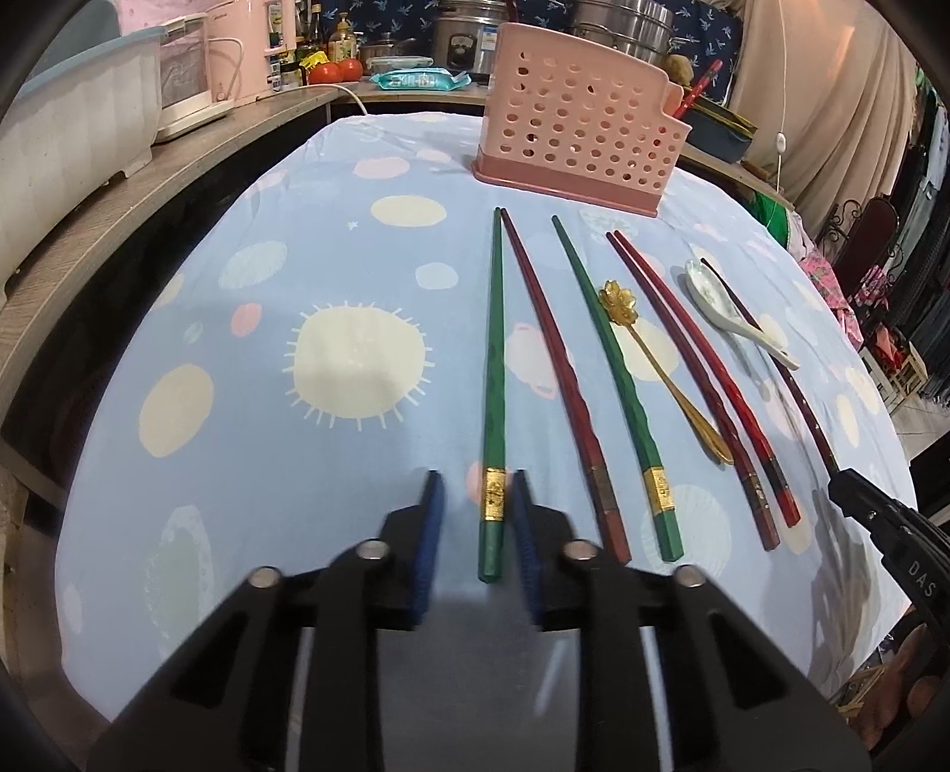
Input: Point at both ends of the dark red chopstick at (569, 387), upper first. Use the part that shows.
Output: (502, 211) and (619, 566)
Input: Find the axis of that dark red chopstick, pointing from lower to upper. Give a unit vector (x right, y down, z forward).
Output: [-0.13, -0.81, 0.57]
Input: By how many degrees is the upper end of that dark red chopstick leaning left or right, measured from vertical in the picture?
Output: 18° left
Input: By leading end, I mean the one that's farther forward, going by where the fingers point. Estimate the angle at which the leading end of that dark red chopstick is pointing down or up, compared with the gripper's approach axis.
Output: 40° up
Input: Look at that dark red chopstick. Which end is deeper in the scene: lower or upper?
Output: the upper end
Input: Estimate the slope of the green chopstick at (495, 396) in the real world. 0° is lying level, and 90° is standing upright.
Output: 0°
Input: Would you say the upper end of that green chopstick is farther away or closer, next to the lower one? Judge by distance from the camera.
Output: farther away
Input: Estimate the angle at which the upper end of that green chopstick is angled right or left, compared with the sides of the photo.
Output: 1° right
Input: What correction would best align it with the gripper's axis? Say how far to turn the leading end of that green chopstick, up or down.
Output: turn it 39° down
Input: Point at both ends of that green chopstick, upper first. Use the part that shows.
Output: (497, 208) and (490, 583)
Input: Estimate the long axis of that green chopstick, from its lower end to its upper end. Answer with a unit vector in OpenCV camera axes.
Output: [0.05, -0.81, 0.59]
